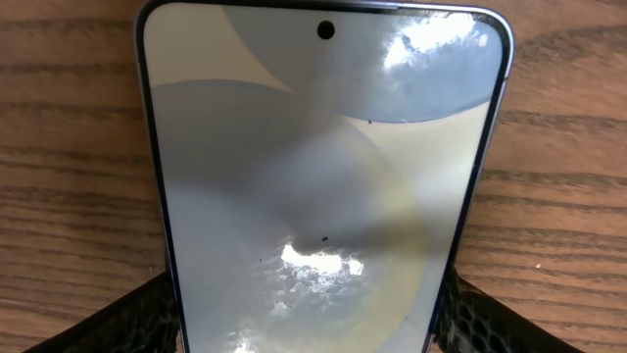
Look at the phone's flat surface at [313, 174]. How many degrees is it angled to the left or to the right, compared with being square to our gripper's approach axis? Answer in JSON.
{"direction": "none", "degrees": 0}
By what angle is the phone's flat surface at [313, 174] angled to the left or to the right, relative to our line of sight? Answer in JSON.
{"direction": "none", "degrees": 0}
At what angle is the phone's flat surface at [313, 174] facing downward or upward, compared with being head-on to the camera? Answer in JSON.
{"direction": "down", "degrees": 23}
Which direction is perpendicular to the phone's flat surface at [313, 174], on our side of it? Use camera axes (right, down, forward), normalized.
[0.00, 0.39, -0.92]
